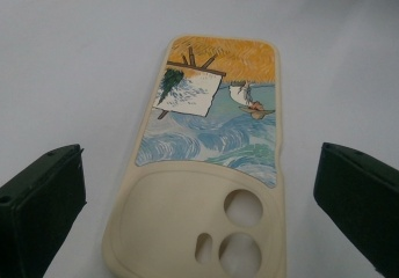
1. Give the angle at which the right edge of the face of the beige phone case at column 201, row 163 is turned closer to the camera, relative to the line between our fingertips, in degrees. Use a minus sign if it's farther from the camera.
4
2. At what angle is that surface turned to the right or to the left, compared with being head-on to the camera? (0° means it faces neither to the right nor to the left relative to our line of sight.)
2 degrees right
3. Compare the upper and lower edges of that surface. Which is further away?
upper
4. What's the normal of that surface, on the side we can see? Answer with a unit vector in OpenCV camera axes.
(0.03, -0.53, -0.85)
